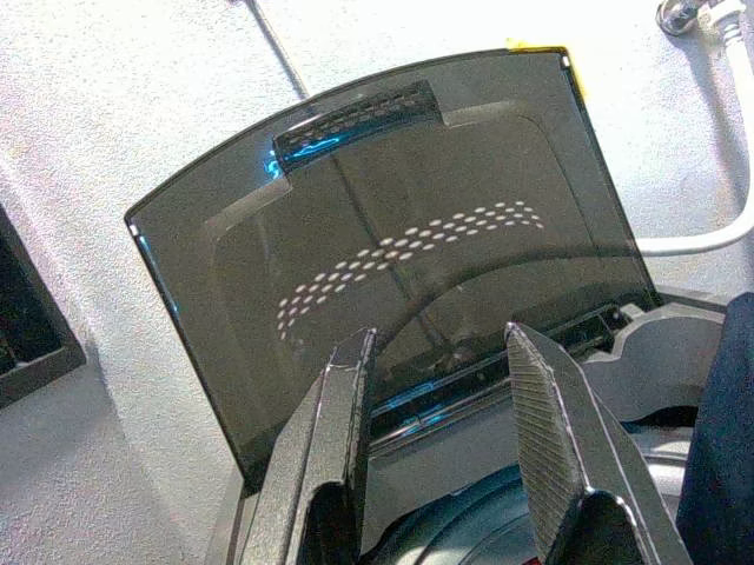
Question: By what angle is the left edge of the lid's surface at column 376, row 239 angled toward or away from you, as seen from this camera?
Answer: 5 degrees toward.

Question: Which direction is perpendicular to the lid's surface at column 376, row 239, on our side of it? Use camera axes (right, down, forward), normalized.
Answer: (0.08, -0.02, -1.00)

